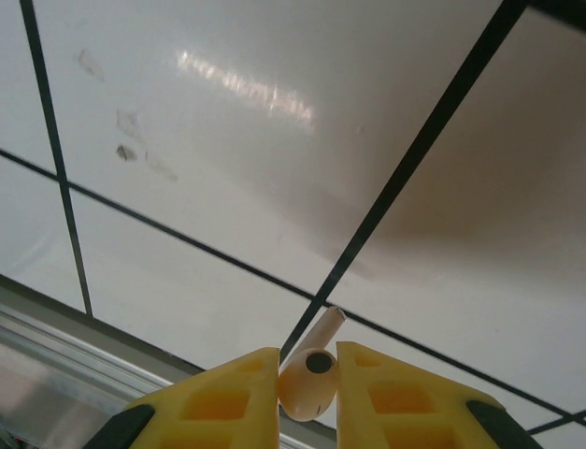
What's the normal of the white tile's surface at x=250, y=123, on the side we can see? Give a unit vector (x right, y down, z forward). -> x=-0.31, y=0.63, z=-0.71
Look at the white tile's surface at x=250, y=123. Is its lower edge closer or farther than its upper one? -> farther
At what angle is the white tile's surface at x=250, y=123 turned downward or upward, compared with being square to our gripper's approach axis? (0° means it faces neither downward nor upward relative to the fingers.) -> downward by 15 degrees
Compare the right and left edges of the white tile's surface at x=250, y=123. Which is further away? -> the left edge
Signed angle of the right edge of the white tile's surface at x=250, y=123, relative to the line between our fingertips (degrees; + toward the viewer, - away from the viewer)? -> 17
